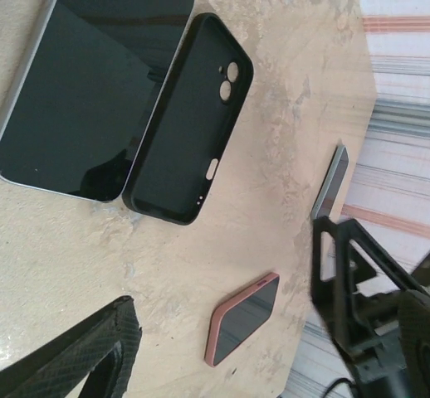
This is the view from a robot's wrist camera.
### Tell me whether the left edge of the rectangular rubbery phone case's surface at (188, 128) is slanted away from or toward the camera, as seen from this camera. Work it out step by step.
Normal (right, down, forward): x=0.79, y=0.27, z=-0.55
Result: toward the camera

